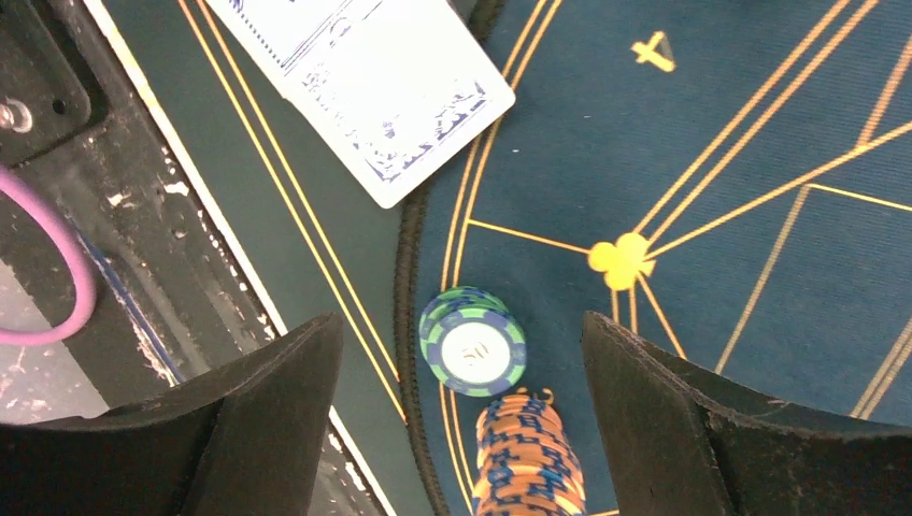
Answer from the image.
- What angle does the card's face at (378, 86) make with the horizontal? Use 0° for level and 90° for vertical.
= 1 deg
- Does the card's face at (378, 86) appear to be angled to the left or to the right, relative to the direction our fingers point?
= Left
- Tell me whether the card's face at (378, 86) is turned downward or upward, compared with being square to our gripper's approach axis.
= Up
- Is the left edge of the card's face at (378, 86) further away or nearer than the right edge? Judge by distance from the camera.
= Further away
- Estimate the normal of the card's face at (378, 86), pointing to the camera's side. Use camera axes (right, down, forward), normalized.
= x=-0.17, y=0.31, z=-0.93
